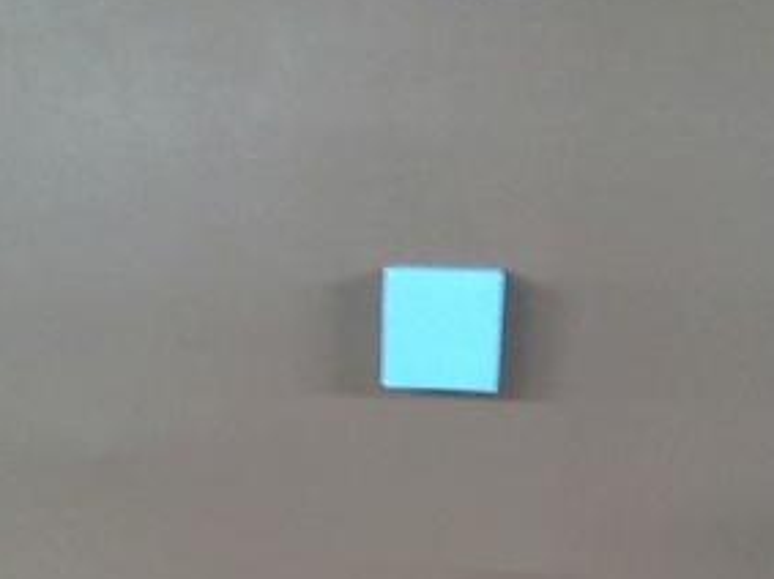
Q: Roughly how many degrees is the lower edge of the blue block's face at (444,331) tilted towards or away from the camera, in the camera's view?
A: 4° away
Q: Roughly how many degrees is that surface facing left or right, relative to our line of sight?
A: 5° left
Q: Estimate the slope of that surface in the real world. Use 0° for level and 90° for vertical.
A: 2°
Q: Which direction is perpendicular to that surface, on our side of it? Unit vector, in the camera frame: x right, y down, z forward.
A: (-0.13, 0.03, -0.99)
